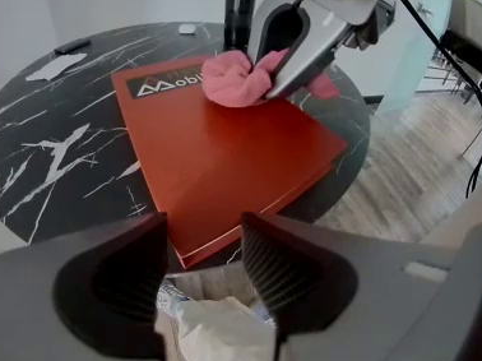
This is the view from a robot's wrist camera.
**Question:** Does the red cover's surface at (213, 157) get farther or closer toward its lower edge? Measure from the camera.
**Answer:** Closer.

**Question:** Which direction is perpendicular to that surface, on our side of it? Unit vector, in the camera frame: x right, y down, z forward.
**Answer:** (0.16, -0.53, -0.83)

